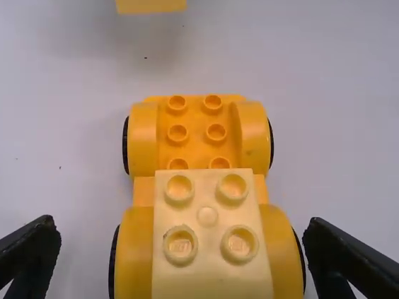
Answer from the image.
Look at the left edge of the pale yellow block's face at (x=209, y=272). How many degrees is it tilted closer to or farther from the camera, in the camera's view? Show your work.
Normal (right, down, forward): (0.08, -0.49, -0.87)
Result: 7° closer
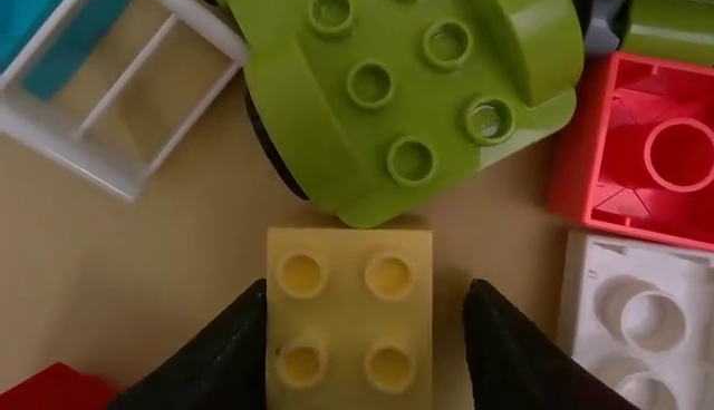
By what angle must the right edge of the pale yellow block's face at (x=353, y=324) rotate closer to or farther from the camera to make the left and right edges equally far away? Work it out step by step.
Normal (right, down, forward): (-0.02, 0.03, -1.00)
Result: turn it 2° farther from the camera
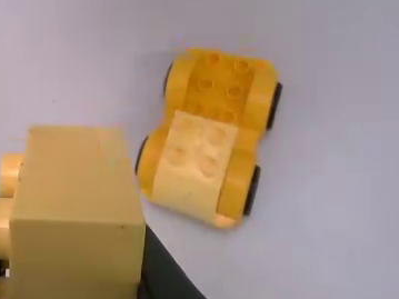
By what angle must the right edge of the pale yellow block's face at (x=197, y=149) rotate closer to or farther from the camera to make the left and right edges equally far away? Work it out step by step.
Normal (right, down, forward): (-0.02, -0.22, -0.98)
Result: turn it 2° farther from the camera
